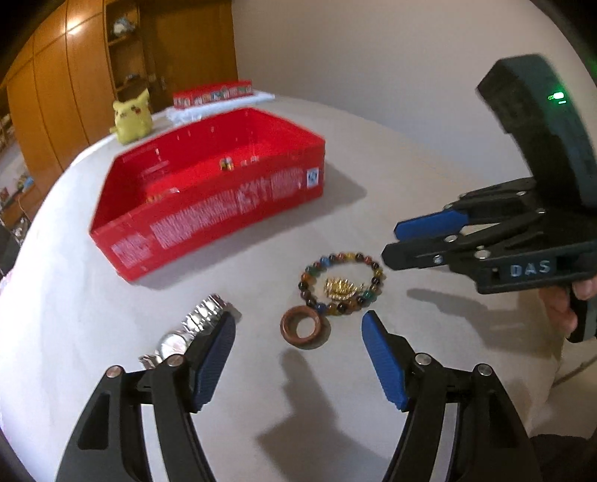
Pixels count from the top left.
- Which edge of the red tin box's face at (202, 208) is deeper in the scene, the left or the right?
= the right edge
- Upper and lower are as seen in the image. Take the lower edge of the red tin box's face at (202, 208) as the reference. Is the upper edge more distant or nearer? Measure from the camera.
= nearer
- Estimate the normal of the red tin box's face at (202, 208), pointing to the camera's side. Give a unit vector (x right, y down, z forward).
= [0.53, 0.59, -0.61]
